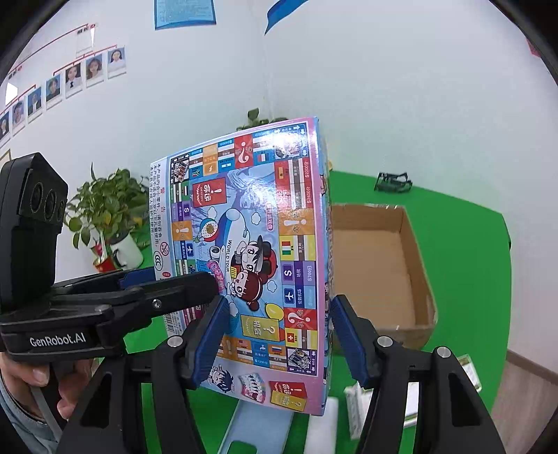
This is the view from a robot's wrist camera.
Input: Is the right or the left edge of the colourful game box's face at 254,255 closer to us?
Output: right
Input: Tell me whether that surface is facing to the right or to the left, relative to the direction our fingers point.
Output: left
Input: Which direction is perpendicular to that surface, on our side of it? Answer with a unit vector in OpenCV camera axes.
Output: x=-0.37, y=0.01, z=-0.93
